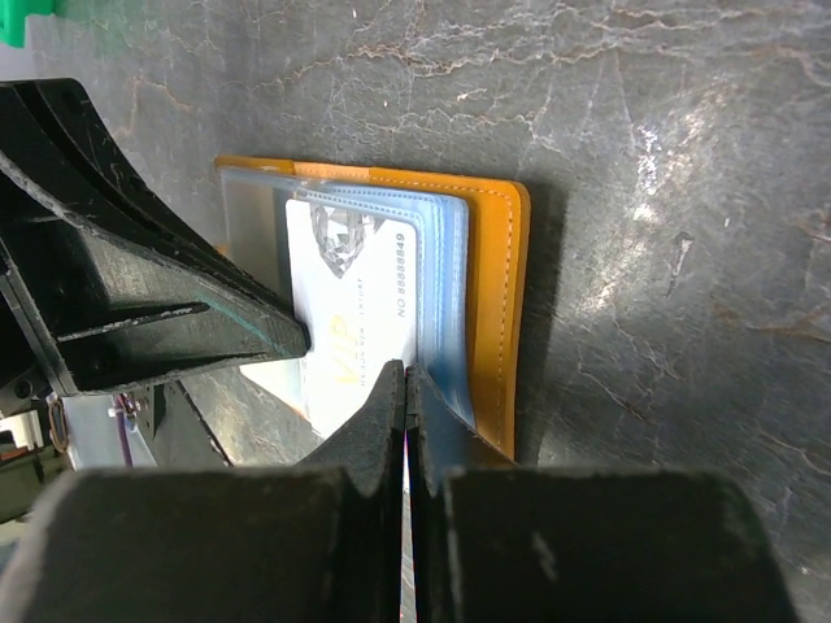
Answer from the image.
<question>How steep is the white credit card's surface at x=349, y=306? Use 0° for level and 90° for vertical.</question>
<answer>4 degrees</answer>
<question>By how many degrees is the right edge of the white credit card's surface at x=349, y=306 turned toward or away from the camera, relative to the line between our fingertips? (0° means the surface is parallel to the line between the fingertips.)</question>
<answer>43 degrees toward</answer>
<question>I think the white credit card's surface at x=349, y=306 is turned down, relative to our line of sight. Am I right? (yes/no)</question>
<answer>Yes</answer>
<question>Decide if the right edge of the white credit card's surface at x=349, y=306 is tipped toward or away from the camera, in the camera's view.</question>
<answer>Toward</answer>
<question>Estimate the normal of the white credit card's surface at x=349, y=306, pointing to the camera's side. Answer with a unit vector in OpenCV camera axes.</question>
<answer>(-0.67, 0.25, -0.69)</answer>
